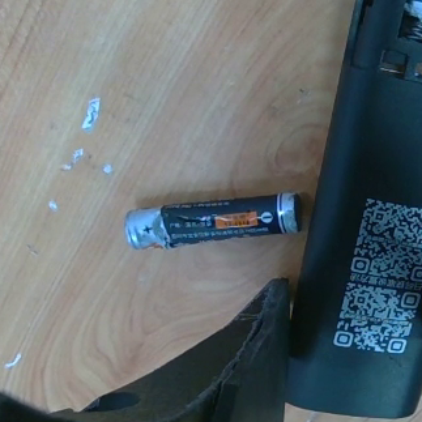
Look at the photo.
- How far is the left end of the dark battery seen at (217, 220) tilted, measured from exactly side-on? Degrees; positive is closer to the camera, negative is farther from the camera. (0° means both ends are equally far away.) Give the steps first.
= Ends: left (126, 231); right (301, 211)
Axis, right to left (right, down, forward): [-0.94, 0.12, 0.32]
Result: -19
